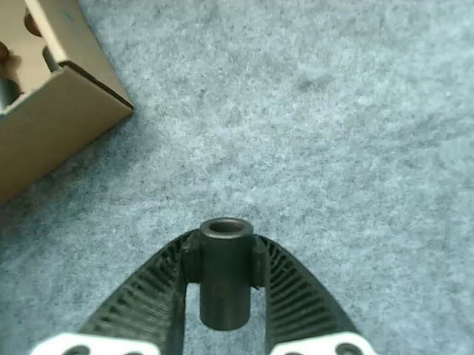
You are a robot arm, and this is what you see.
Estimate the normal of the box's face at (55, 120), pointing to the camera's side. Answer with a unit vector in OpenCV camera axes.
x=0.55, y=0.80, z=-0.22
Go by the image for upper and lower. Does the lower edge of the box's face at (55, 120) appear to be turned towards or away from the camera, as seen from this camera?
away
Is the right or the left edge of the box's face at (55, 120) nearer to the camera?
left
